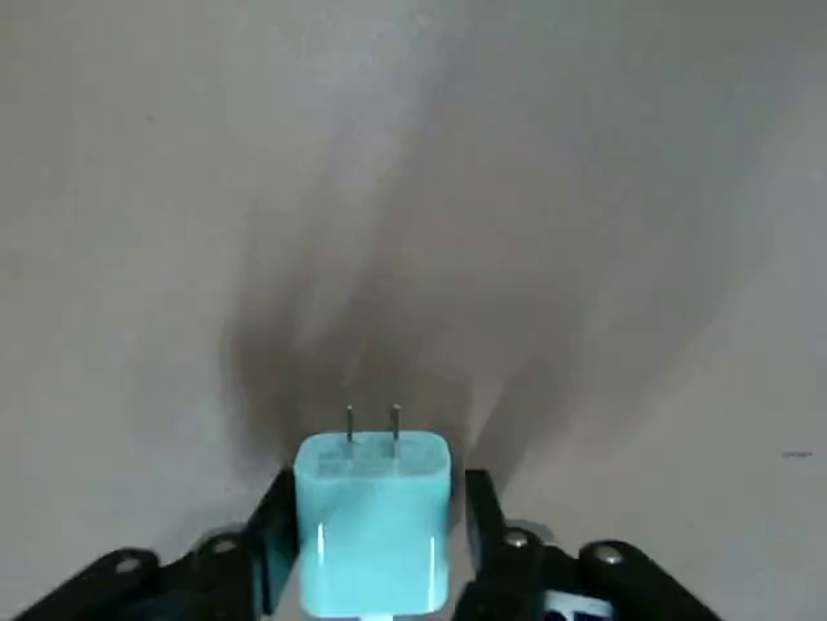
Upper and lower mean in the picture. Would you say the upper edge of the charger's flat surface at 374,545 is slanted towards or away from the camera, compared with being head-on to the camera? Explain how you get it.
Normal (right, down, forward): [0.06, 0.14, -0.99]
Result: towards the camera
